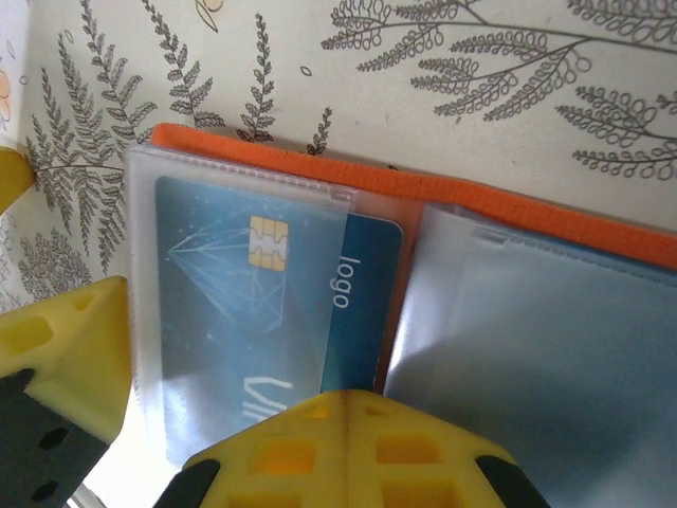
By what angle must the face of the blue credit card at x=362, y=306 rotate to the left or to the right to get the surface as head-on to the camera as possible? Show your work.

Normal (right, down, forward): [-0.22, 0.32, -0.92]
Result: turn it 11° right

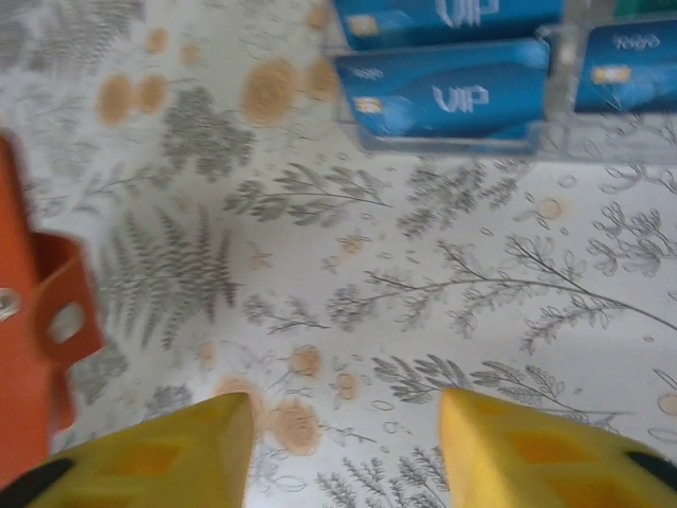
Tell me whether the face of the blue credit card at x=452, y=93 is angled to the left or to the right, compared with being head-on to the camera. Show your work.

Normal (right, down, forward): [-0.36, 0.81, -0.45]
Result: left

